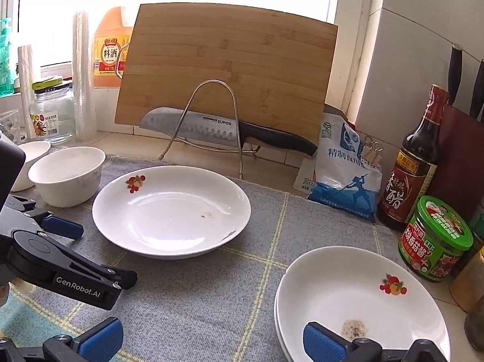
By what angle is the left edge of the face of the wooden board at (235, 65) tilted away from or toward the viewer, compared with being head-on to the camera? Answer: 7° away.
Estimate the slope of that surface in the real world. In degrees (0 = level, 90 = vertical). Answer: 72°.
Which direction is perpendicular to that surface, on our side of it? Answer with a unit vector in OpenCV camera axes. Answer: [-0.10, 0.14, -0.98]
